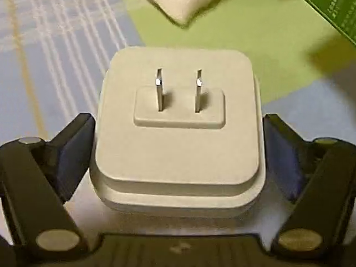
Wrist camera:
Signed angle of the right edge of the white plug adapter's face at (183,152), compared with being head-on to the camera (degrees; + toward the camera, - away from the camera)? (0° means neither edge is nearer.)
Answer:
2
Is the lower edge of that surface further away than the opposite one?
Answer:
No.
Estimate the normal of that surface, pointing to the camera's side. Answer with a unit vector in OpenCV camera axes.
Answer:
[-0.05, -0.37, -0.93]
